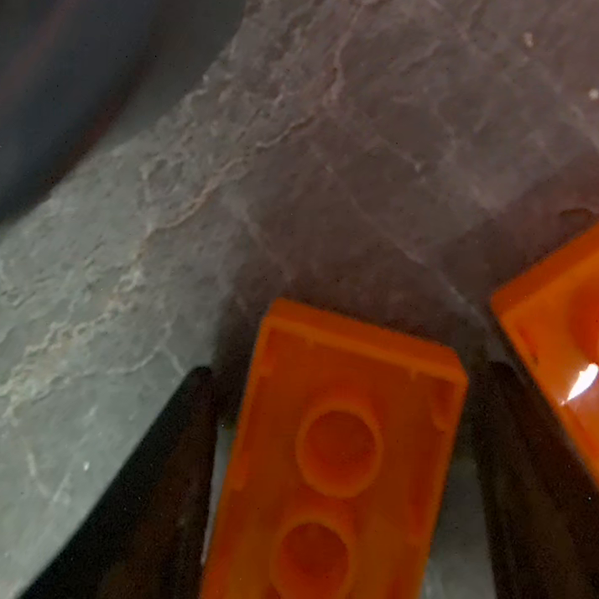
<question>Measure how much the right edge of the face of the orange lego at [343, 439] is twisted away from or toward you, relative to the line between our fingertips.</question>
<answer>0 degrees.</answer>
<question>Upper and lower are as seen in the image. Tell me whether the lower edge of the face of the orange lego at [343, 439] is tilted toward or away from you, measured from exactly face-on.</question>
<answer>Away.</answer>
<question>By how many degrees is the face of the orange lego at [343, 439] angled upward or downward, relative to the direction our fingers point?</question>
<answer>34 degrees up.</answer>
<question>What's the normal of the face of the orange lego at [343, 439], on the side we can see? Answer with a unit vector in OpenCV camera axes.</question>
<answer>[-0.07, 0.20, -0.98]</answer>
